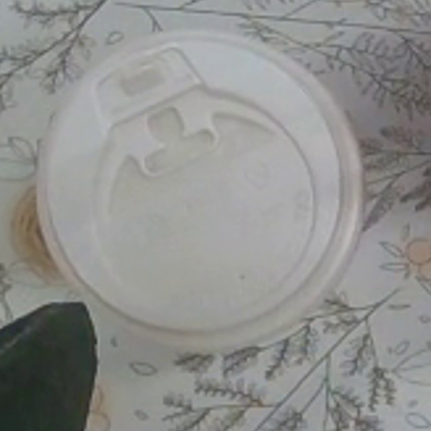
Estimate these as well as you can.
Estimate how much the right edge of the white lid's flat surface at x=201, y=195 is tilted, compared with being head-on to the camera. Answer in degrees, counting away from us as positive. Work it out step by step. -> Normal (right, down, forward): (-0.06, 0.00, -1.00)
Result: -4
